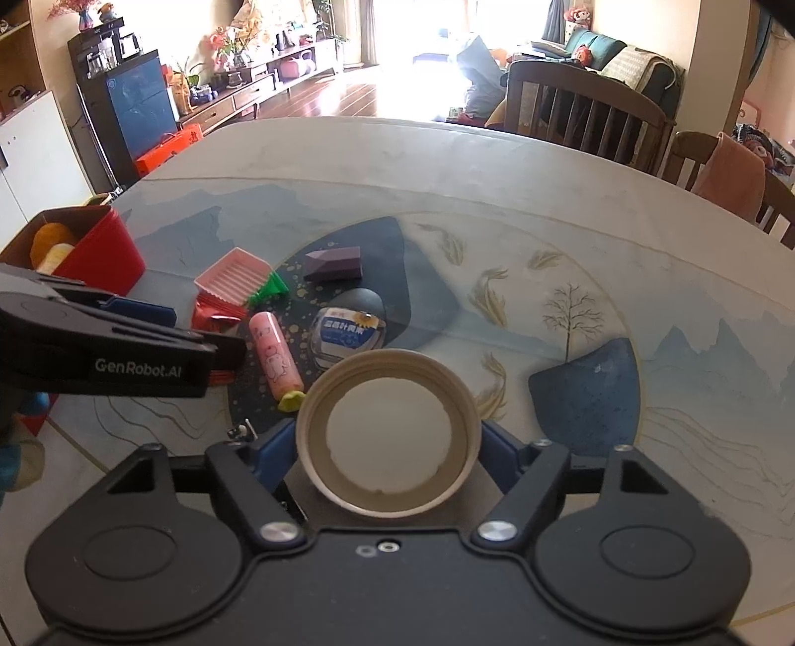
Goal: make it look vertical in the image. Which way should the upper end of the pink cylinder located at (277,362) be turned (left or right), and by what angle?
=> turn it right by 20°
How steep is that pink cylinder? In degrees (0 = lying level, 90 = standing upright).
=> 5°
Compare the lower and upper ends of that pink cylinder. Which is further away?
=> the upper end
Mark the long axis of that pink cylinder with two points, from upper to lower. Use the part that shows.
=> (260,312) and (295,411)
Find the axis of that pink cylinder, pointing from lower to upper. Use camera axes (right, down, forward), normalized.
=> [-0.45, -0.73, 0.51]
